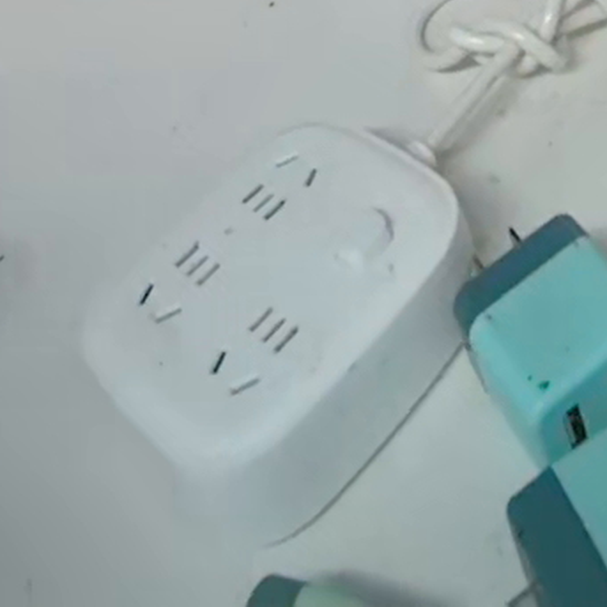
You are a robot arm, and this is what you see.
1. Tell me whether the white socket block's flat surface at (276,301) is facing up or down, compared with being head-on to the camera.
up
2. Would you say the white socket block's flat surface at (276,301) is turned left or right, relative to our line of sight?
left
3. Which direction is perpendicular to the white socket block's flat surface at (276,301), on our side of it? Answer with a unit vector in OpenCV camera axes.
(-0.35, -0.68, -0.64)
